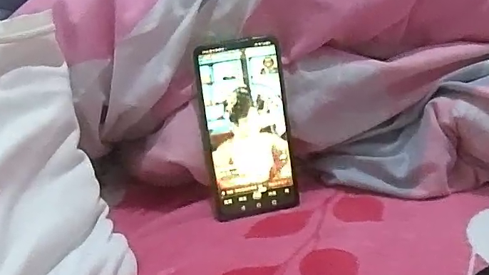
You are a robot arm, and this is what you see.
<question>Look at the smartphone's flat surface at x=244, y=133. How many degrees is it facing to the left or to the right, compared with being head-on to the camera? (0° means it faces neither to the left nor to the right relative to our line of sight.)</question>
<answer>5 deg right</answer>
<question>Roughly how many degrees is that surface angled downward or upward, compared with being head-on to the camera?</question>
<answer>1 deg down</answer>
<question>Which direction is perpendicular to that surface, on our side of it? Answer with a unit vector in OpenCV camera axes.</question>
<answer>[0.09, 0.02, -1.00]</answer>
